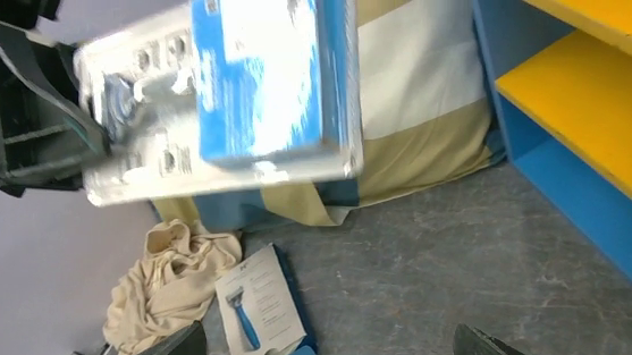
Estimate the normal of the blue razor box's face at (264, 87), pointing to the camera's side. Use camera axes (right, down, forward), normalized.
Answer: (-0.46, -0.07, -0.88)
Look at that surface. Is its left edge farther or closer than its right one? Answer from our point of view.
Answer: Farther.
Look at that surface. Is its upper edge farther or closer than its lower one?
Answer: Farther.
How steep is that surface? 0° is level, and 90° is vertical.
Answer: 37 degrees.
